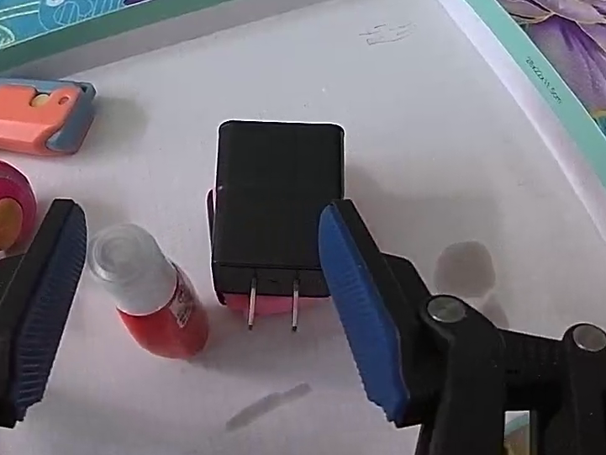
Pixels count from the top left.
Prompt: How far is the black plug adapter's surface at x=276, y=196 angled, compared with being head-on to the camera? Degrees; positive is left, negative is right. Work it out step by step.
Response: Normal (right, down, forward): (0.12, -0.40, -0.91)
Result: -5

